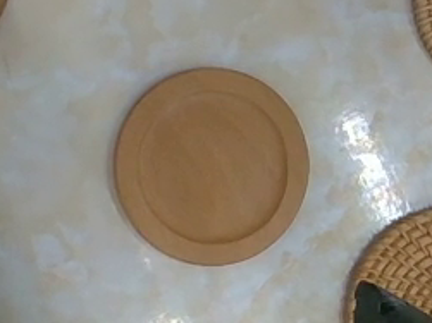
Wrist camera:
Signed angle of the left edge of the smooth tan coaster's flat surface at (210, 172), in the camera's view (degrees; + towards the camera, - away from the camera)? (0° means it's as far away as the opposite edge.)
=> 10
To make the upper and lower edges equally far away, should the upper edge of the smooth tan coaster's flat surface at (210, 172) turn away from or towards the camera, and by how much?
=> Turn it towards the camera by 4 deg.
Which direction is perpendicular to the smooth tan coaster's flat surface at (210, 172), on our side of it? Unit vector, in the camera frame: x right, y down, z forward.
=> x=0.18, y=-0.08, z=-0.98
